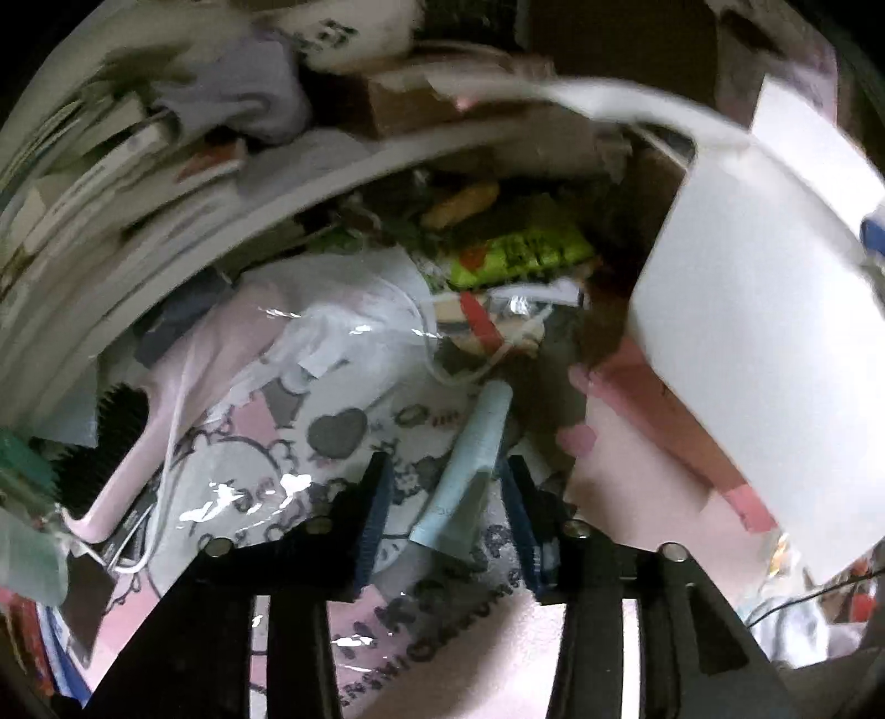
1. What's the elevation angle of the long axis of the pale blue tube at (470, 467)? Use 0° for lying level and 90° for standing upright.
2°
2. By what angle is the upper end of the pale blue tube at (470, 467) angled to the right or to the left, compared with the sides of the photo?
Right by 19°
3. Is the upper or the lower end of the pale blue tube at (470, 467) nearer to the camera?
Lower
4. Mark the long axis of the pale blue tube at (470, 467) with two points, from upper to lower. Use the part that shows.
(499, 380) and (439, 552)
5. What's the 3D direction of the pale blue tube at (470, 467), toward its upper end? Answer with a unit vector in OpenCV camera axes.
[0.34, -0.73, 0.59]
